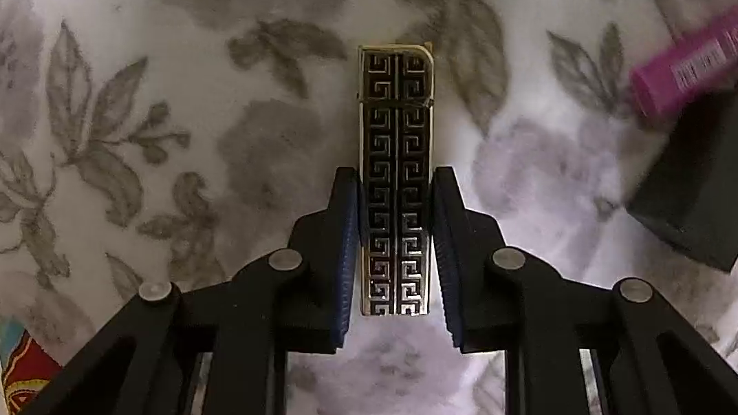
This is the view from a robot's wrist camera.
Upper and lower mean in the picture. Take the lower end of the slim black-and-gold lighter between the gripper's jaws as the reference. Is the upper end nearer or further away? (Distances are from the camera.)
Nearer
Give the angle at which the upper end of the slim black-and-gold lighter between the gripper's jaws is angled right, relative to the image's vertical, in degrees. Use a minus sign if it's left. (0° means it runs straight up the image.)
-1
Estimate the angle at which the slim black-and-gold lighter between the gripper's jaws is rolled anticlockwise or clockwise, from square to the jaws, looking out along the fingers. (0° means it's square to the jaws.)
2° anticlockwise
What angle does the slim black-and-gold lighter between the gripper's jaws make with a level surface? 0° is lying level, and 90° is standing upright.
3°
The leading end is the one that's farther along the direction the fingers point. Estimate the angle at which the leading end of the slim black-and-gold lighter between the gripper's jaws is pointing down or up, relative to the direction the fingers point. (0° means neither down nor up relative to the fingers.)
75° up
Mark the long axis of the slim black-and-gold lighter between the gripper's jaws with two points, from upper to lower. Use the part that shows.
(x=393, y=45) and (x=399, y=315)
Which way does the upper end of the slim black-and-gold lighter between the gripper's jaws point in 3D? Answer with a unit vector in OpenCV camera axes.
x=-0.03, y=-0.95, z=-0.31
